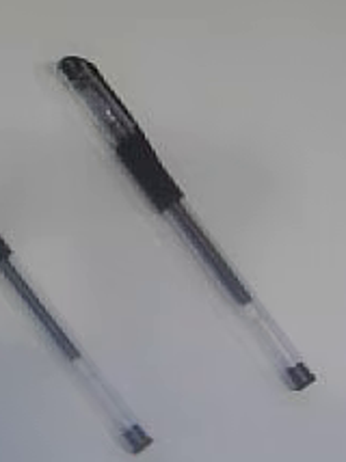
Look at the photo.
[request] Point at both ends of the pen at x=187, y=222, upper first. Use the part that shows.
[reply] x=67, y=56 and x=307, y=386
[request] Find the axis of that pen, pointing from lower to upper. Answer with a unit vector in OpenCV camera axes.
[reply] (-0.59, -0.80, 0.09)
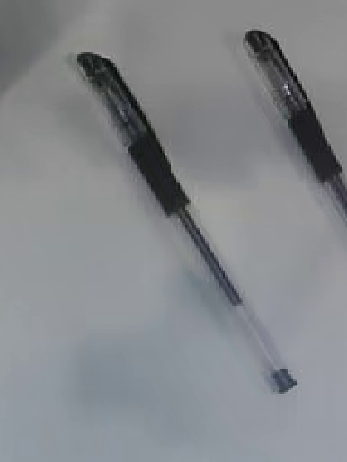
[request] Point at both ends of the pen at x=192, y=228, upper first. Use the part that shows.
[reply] x=85, y=51 and x=290, y=389
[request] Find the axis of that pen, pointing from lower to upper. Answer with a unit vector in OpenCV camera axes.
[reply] (-0.52, -0.85, 0.12)
